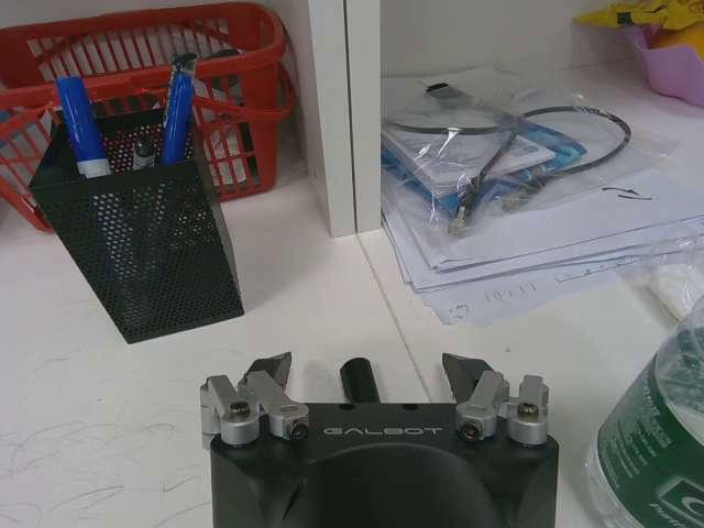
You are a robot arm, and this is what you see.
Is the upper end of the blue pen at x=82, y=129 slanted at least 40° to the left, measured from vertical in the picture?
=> No.
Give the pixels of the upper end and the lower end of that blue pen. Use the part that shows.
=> x=67, y=77 and x=96, y=176
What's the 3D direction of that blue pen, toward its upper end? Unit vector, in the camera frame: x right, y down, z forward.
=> [-0.12, -0.95, -0.29]
